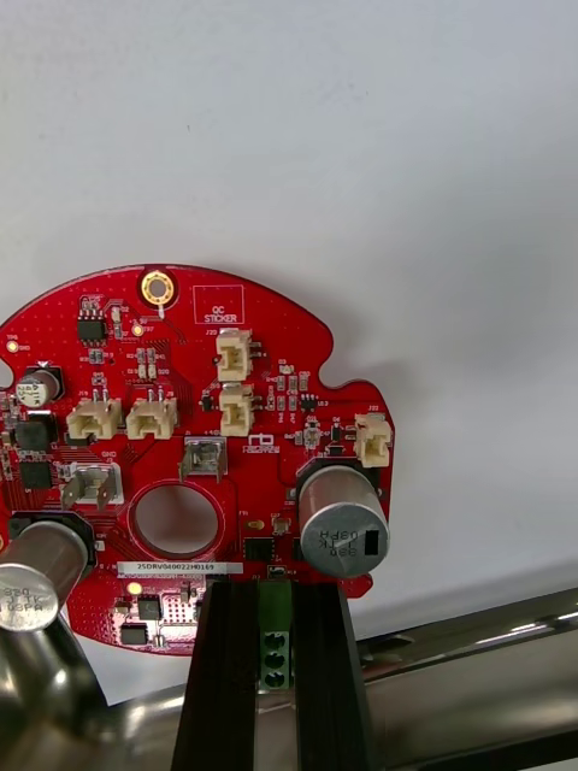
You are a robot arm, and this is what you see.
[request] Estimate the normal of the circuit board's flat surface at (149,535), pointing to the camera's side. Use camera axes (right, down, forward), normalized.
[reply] x=0.07, y=0.31, z=-0.95
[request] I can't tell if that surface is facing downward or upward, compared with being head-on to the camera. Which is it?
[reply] downward
